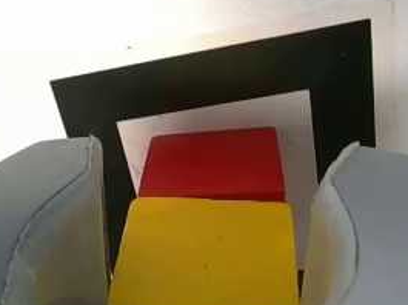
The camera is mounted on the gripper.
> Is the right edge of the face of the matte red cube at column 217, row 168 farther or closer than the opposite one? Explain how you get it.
Normal (right, down, forward): x=-0.09, y=-0.89, z=-0.44
Result: closer
